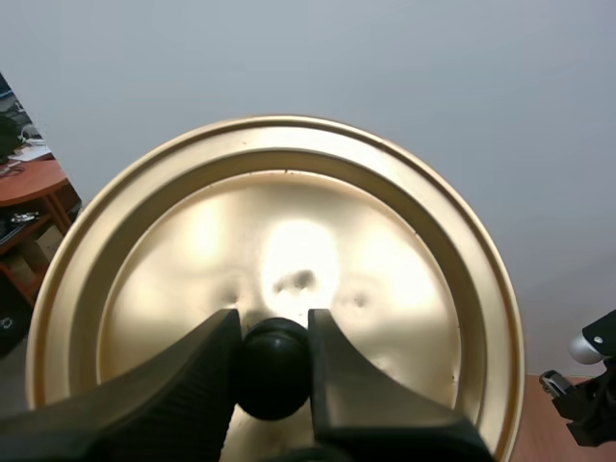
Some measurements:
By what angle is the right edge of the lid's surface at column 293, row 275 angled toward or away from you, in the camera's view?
4° toward
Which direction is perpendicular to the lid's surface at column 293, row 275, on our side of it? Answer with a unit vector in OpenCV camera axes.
[-0.03, -0.16, -0.99]
